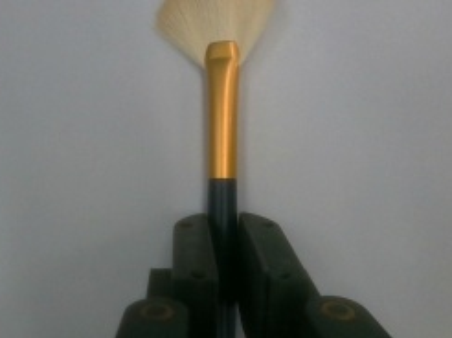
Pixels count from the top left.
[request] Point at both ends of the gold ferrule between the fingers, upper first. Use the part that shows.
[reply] (x=222, y=41) and (x=222, y=177)
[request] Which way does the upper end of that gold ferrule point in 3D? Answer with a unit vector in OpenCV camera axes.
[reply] x=0.00, y=-1.00, z=0.08
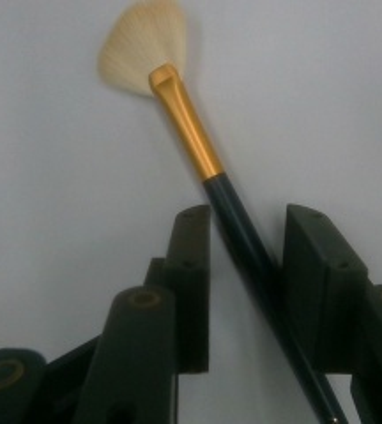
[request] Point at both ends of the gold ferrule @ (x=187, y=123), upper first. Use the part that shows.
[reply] (x=159, y=67) and (x=213, y=176)
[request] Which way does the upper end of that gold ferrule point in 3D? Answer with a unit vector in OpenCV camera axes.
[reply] x=-0.43, y=-0.89, z=0.13
